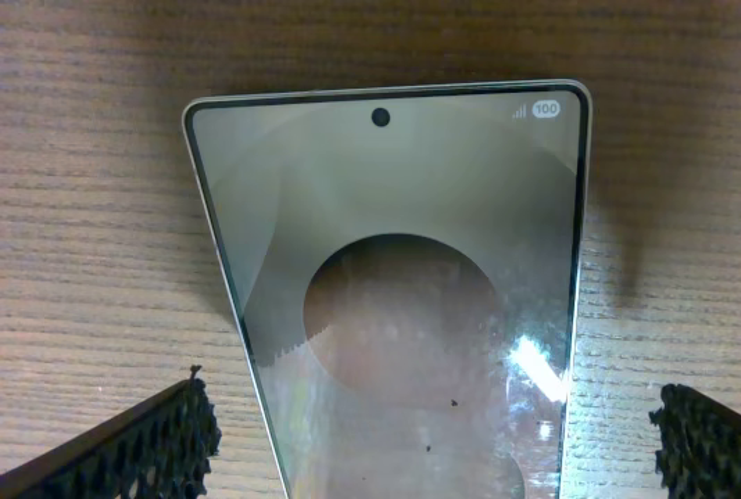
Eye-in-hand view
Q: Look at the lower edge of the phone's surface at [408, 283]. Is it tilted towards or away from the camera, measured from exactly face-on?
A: Away from the camera
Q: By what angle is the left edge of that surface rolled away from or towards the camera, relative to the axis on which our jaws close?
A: Away from the camera by 1°
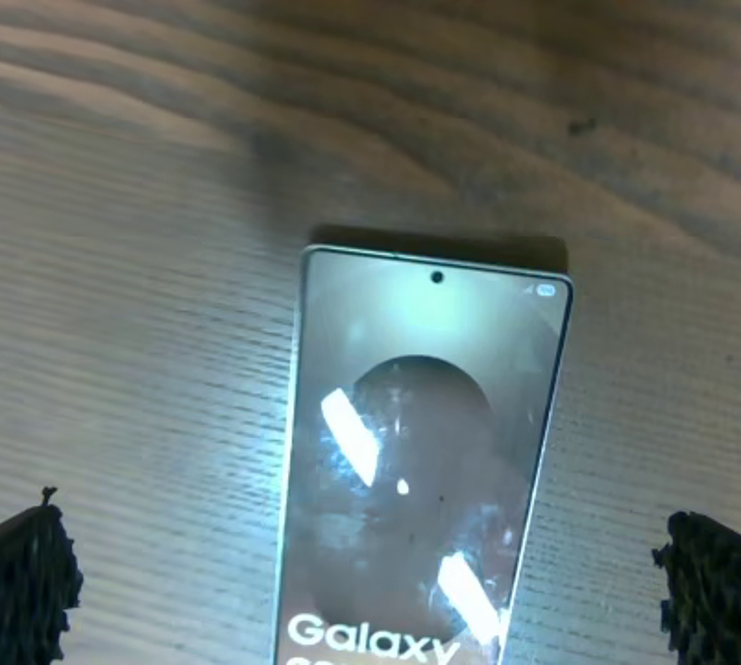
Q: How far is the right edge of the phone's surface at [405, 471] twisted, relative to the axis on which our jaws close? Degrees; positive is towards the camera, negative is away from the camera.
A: 3
